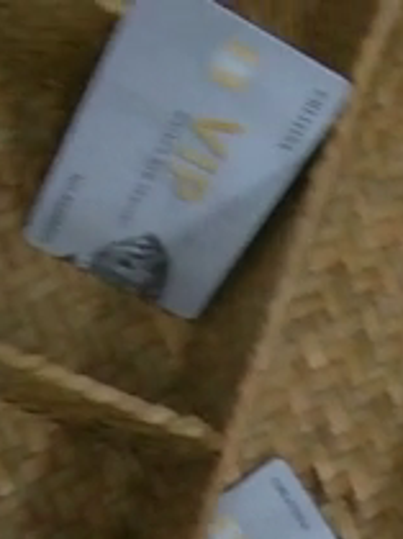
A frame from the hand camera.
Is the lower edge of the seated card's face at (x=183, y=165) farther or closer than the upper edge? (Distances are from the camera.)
farther
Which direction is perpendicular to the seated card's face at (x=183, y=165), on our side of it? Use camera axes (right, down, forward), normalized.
[-0.12, 0.62, -0.78]
